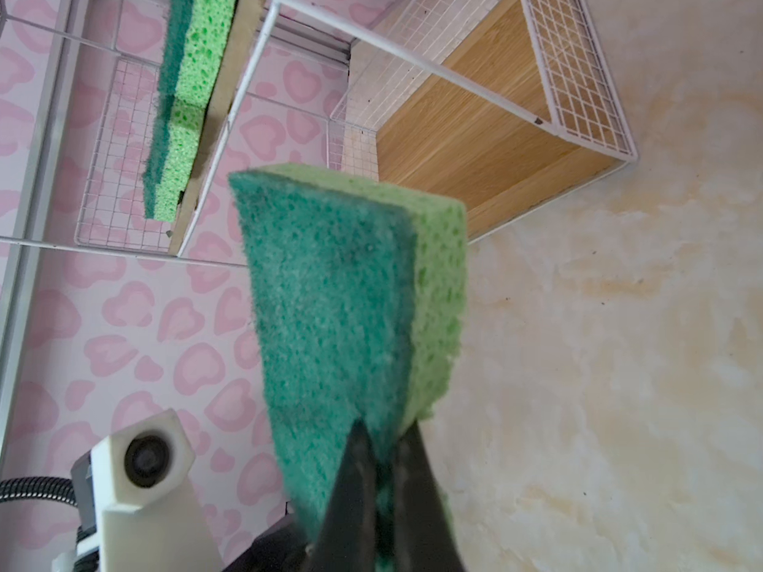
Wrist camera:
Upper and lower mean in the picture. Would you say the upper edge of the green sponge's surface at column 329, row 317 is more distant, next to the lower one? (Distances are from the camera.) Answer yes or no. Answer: no
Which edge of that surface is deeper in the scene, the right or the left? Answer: left
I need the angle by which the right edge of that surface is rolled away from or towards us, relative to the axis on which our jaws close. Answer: towards by 46°
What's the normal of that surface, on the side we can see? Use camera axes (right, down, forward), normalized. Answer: [-0.70, 0.28, -0.65]
